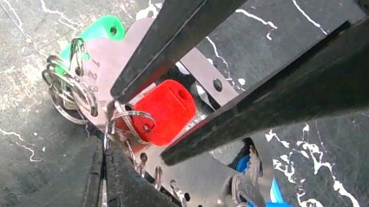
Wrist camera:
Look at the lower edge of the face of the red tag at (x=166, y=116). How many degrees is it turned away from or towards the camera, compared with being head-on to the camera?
towards the camera by 4°
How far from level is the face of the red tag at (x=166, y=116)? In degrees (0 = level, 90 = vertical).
6°
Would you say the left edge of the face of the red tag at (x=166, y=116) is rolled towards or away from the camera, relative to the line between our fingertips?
towards the camera
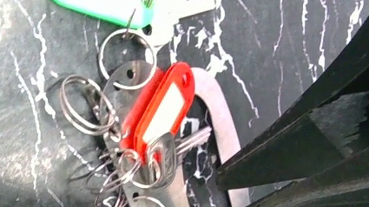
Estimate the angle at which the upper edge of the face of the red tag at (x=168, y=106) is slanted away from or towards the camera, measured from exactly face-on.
towards the camera by 4°
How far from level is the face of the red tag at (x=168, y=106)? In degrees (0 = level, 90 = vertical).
7°
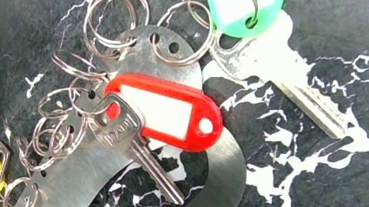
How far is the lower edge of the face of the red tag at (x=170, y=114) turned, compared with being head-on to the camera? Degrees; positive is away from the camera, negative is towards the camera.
9
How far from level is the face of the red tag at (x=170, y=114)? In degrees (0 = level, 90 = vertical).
4°
